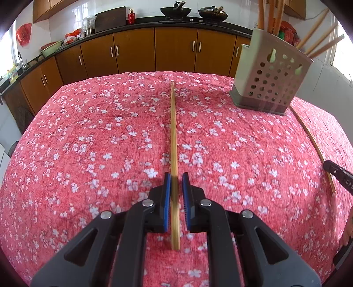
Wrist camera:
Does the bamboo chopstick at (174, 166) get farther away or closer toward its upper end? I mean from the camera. Farther away
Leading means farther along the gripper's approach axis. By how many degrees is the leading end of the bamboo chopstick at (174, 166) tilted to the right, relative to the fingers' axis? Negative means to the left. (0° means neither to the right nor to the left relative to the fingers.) -2
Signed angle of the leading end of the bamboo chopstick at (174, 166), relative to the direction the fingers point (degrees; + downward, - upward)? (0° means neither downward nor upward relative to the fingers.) -37
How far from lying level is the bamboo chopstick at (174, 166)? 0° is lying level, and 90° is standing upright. 0°
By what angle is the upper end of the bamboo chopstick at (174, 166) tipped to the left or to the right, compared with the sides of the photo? To the left by 1°
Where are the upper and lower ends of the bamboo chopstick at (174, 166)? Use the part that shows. (172, 81) and (176, 250)
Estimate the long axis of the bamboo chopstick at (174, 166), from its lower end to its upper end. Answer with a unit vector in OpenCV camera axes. [-0.03, -0.78, 0.62]
